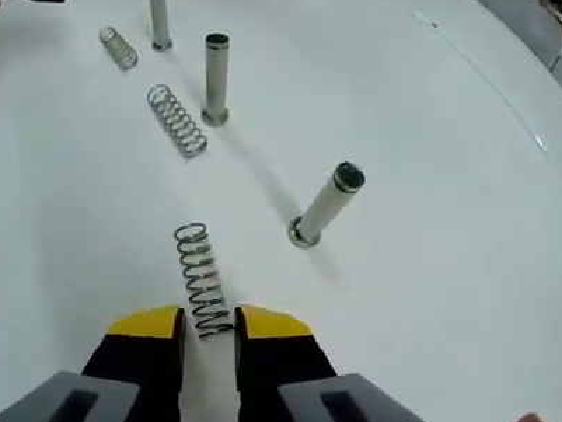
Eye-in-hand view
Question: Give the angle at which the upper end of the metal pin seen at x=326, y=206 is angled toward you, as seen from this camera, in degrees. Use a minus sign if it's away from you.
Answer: 57

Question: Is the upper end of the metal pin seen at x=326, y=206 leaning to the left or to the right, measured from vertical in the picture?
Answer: to the right

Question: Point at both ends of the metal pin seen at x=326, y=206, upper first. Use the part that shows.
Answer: x=357, y=167 and x=294, y=244

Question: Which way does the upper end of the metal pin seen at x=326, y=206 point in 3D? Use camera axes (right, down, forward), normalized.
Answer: x=0.25, y=-0.43, z=-0.87

